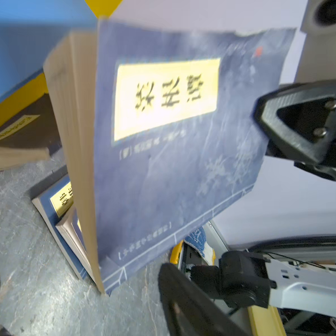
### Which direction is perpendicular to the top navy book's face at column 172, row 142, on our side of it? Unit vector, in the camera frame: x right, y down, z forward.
(0.82, 0.26, -0.52)

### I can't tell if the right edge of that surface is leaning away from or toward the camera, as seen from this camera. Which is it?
away

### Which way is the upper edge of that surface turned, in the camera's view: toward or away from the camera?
toward

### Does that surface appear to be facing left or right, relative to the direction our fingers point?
right

